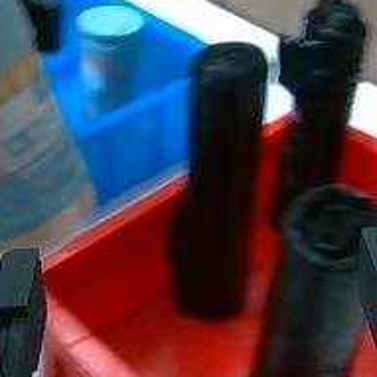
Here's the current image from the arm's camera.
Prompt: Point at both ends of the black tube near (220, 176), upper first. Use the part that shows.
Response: (234, 42) and (206, 318)

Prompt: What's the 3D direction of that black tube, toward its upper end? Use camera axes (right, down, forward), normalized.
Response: [0.06, -0.78, -0.62]

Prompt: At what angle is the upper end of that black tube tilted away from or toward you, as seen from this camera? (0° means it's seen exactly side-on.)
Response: 38 degrees toward me.

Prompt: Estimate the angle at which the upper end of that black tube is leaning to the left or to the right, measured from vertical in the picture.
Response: 6 degrees to the right.

